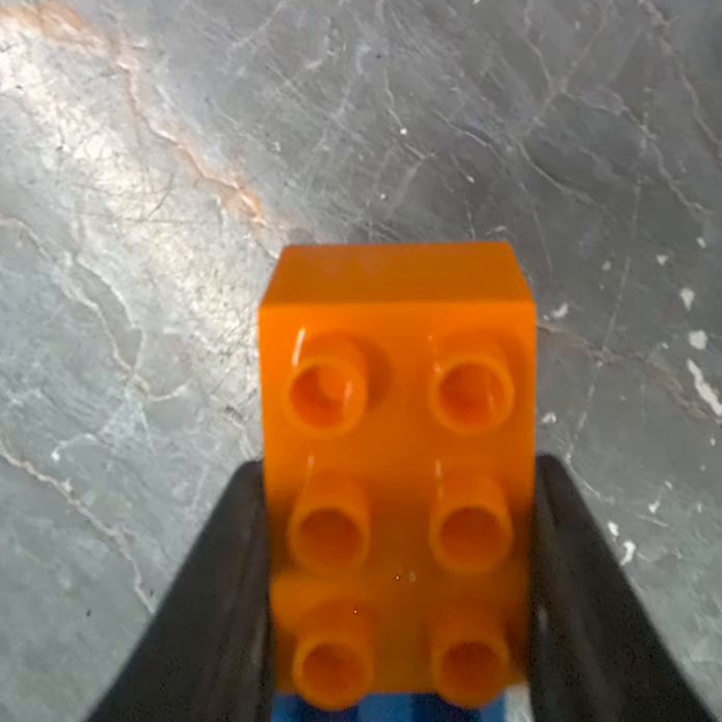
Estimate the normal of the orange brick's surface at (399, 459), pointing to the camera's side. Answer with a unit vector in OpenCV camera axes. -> (-0.08, 0.38, -0.92)
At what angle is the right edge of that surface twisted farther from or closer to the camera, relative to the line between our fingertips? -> closer by 2°
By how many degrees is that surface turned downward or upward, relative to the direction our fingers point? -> up by 23°
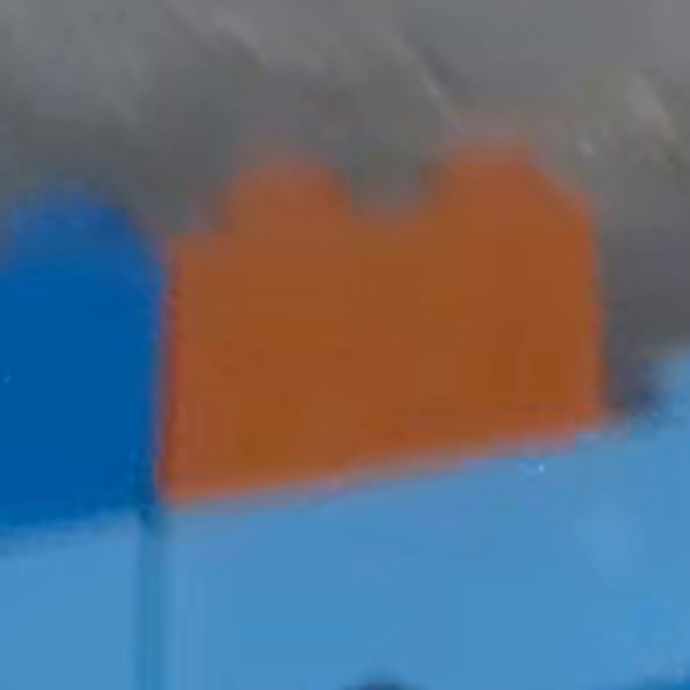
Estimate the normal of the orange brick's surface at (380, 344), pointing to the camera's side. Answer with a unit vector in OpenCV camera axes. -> (-0.05, -0.21, -0.98)
